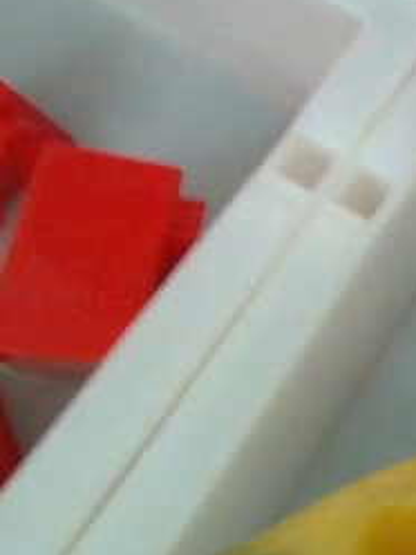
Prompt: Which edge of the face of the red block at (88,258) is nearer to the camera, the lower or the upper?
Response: The lower edge.

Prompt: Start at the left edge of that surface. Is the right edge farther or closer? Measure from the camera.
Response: Closer.

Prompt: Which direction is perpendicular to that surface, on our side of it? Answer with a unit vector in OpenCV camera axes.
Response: (-0.12, -0.17, -0.98)

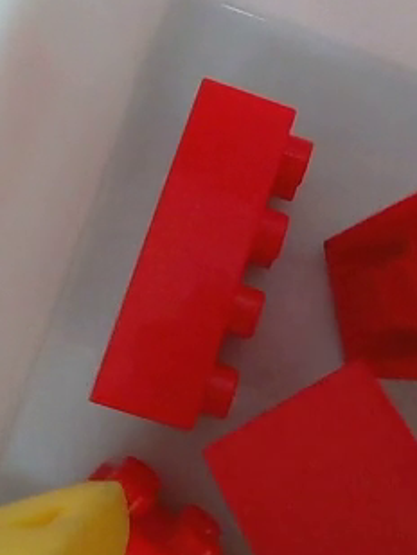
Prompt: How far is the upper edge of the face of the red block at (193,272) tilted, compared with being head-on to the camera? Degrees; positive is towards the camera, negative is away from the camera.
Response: -7

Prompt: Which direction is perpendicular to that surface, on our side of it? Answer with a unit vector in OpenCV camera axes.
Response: (0.03, -0.11, -0.99)

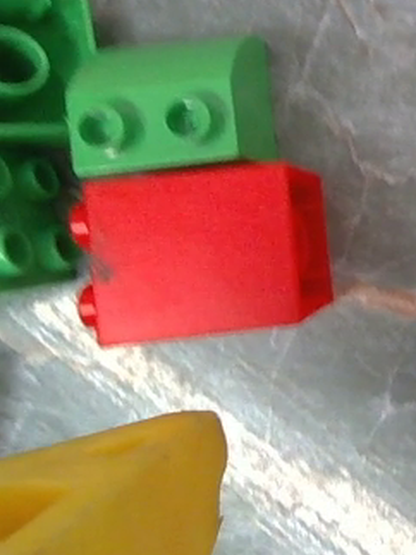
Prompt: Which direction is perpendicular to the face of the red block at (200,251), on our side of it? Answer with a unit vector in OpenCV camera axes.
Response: (-0.33, 0.07, -0.94)

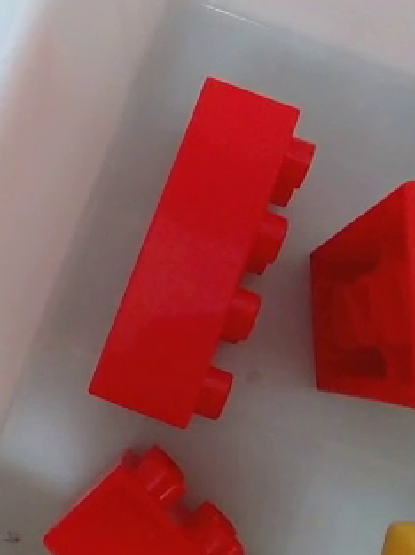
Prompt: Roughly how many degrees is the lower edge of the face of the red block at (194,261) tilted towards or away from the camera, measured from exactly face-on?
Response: 9 deg towards the camera.

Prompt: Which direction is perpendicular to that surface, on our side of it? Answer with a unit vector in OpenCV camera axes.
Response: (0.08, -0.14, -0.99)

